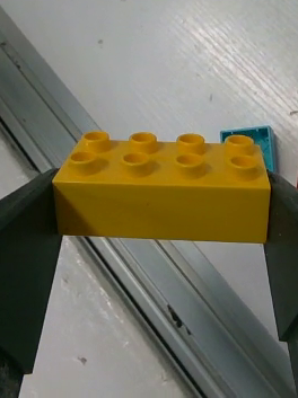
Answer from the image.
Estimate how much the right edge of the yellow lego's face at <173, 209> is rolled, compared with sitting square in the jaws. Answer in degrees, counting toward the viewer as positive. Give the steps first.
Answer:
Normal (right, down, forward): (-0.12, 0.46, -0.88)
Line between the fingertips: (1.00, 0.01, -0.07)
Result: 3
